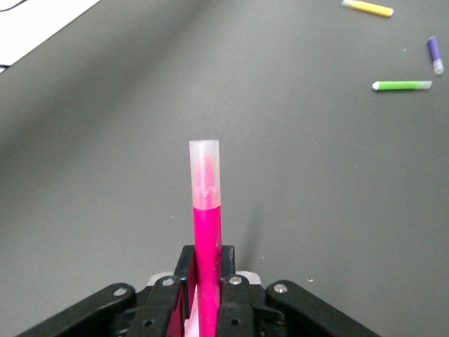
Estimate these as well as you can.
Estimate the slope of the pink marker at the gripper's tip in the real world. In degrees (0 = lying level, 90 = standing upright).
39 degrees.
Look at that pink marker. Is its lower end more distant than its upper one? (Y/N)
Y
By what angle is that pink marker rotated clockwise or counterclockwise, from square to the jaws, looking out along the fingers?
0 degrees.
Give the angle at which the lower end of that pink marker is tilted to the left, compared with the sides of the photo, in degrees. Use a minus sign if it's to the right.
-1
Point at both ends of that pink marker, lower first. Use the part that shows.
<210, 336> and <205, 140>
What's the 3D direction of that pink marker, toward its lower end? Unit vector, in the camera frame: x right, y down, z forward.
(0.01, 0.99, 0.12)
